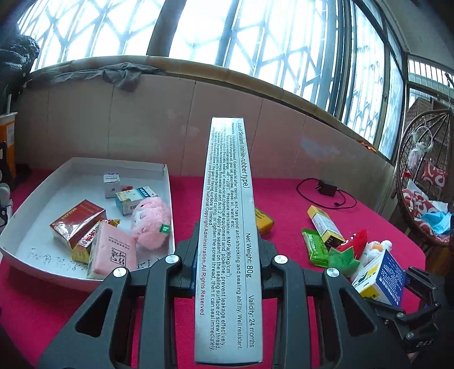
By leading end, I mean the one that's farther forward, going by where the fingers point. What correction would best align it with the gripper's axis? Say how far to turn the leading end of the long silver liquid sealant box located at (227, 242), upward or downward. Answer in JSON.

{"turn": "down", "degrees": 36}

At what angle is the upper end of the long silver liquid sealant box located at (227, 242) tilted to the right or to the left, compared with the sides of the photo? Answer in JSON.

{"direction": "none", "degrees": 0}

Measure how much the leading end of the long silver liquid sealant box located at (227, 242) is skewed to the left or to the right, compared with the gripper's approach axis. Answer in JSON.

{"direction": "right", "degrees": 1}

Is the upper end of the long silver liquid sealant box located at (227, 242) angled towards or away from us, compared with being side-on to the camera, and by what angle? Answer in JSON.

{"direction": "away", "degrees": 36}

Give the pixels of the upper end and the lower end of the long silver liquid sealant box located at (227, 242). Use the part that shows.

(227, 117) and (226, 364)

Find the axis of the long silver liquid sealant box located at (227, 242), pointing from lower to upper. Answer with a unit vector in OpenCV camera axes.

x=0.01, y=-0.77, z=0.64

